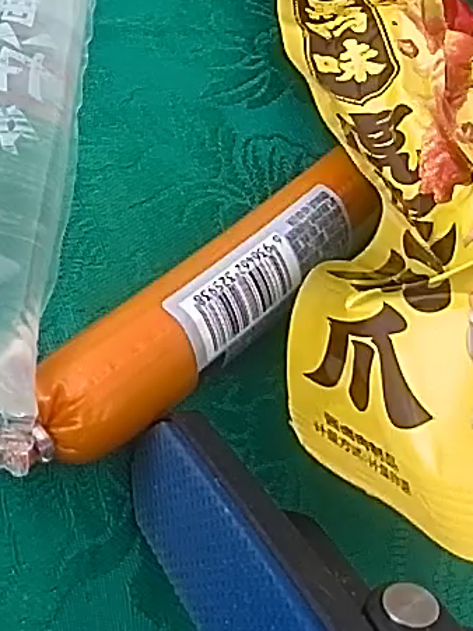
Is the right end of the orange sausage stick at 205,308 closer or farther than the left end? farther
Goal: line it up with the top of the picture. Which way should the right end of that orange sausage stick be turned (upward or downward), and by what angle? turn it downward by 39 degrees
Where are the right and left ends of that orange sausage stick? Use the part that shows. 360,170 and 40,434
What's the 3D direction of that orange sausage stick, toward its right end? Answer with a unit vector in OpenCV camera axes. (0.61, -0.50, 0.61)
